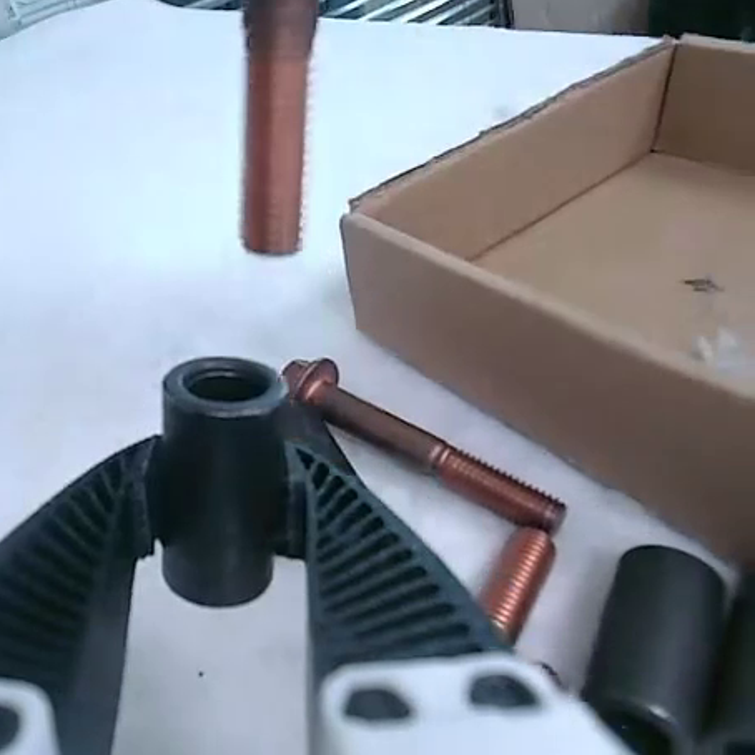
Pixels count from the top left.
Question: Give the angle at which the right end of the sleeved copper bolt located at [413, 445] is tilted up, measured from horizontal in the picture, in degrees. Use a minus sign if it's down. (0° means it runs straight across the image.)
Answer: -29

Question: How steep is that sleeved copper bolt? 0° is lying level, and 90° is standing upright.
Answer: 7 deg

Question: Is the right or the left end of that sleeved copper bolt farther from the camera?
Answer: Left

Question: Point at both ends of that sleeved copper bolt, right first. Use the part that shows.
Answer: [559, 526] and [282, 372]

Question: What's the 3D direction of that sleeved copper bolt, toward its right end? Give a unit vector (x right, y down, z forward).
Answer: (0.83, 0.43, -0.36)

